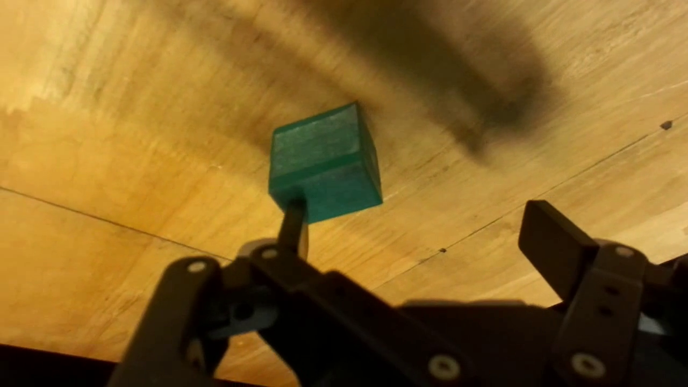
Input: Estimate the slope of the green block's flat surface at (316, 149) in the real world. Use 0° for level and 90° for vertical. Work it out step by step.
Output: Normal (right, down, forward): [-0.36, -0.61, -0.70]
Up: [0.06, 0.73, -0.68]
Result: 89 deg
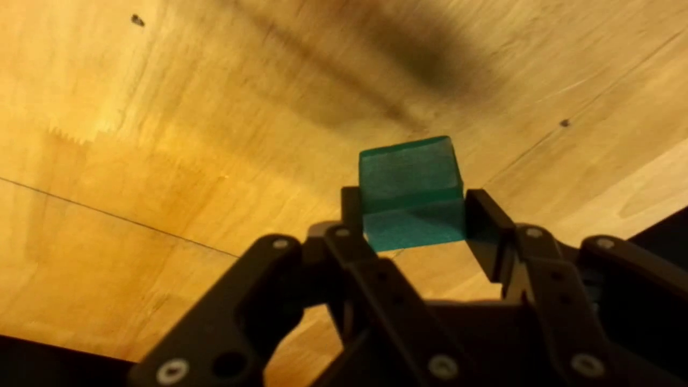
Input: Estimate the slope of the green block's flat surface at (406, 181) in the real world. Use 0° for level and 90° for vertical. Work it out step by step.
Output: Normal (right, down, forward): [-0.23, -0.52, -0.83]
Up: [0.05, 0.67, -0.74]
Result: 75 deg
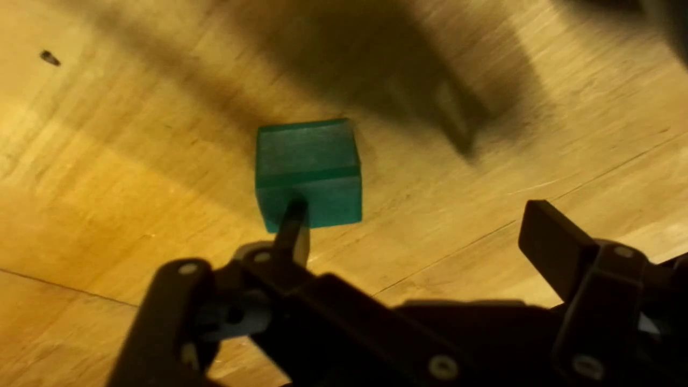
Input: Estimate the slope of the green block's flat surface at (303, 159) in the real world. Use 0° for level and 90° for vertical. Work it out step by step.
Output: Normal (right, down, forward): [-0.08, -0.65, -0.76]
Up: [0.12, 0.69, -0.71]
Result: 85 deg
